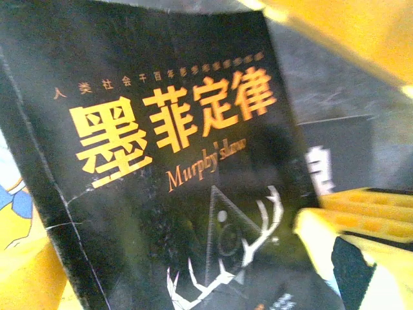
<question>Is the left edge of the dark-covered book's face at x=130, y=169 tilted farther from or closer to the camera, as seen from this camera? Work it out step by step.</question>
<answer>Normal (right, down, forward): x=0.65, y=-0.01, z=-0.76
Result: Closer.</answer>
